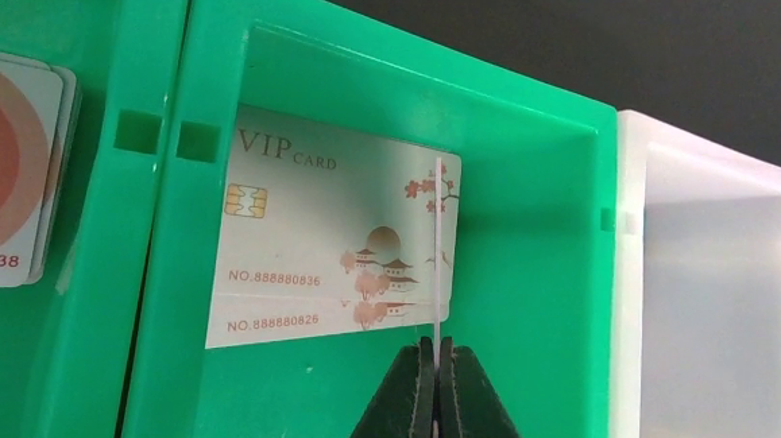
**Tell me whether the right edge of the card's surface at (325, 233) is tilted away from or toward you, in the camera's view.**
away

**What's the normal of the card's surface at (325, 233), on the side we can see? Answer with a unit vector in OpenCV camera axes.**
[0.45, -0.01, -0.89]

